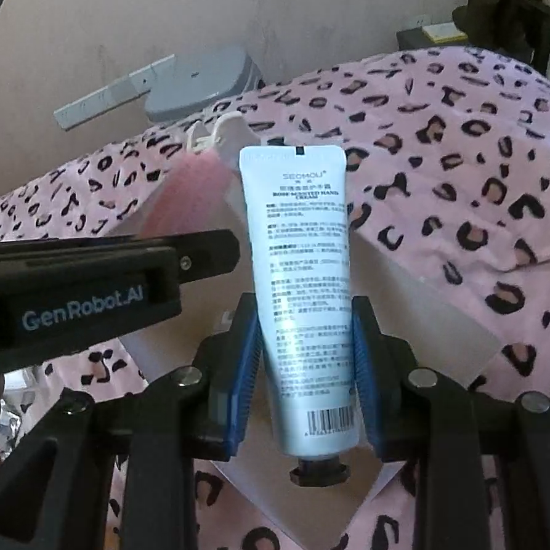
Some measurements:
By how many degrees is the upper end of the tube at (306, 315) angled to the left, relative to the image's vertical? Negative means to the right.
5
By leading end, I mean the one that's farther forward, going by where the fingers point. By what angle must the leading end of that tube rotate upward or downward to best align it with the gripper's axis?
Turn it down by 52°.
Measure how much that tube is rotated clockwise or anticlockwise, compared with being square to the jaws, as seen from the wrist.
Anticlockwise by 6°.
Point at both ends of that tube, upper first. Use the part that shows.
(292, 142) and (320, 486)
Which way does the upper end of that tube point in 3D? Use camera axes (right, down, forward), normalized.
(-0.05, -0.97, 0.22)
